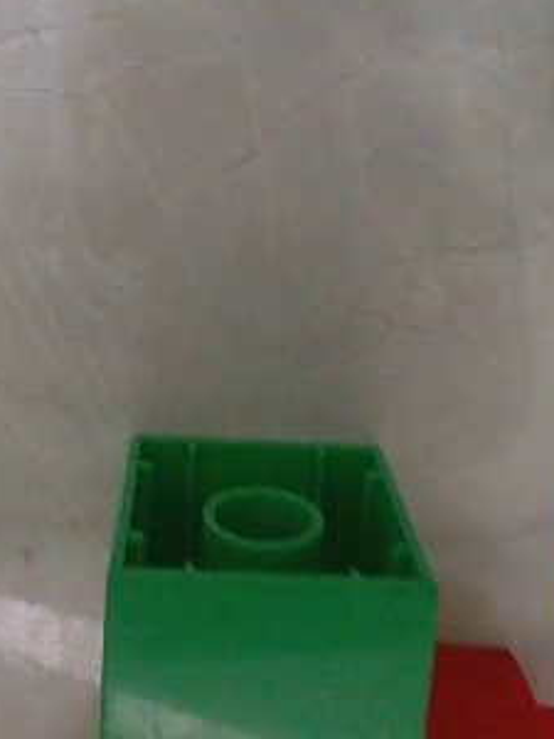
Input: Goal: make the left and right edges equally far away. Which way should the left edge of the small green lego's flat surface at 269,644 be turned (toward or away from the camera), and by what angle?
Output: Turn it away from the camera by 3 deg.
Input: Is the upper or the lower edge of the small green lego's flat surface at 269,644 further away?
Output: The lower edge.
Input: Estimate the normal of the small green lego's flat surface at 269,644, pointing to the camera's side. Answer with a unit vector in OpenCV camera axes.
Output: (0.06, 0.29, -0.95)
